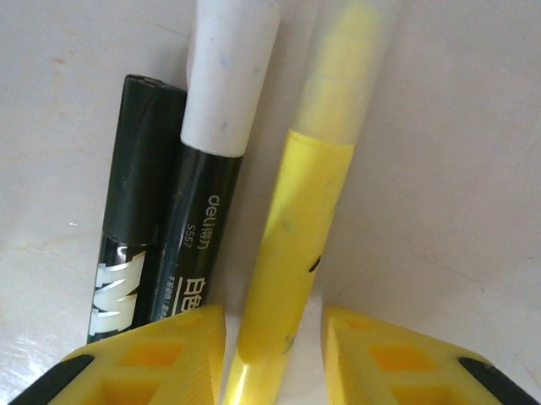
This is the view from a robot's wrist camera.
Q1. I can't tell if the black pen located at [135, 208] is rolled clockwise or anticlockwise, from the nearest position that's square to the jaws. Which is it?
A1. clockwise

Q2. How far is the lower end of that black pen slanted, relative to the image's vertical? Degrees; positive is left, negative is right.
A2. 8

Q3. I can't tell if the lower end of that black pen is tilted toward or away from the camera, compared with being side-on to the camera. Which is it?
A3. away

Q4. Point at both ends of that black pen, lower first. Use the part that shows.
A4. [117, 343] and [153, 79]

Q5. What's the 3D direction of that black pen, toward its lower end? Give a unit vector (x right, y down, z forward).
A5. [-0.25, 0.92, 0.31]

